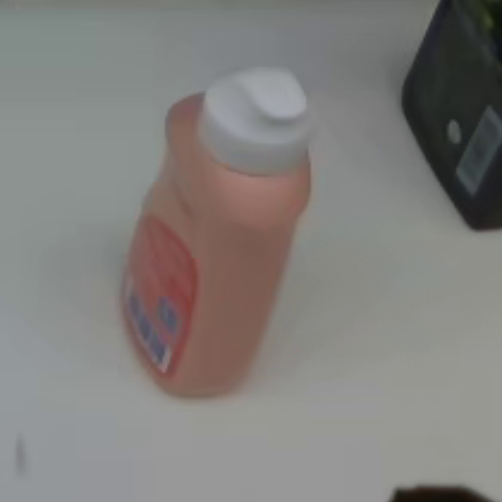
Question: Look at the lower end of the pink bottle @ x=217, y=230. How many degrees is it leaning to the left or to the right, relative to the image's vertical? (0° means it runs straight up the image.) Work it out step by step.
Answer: Ends: lower x=178, y=395; upper x=256, y=64
Result: Left by 13°

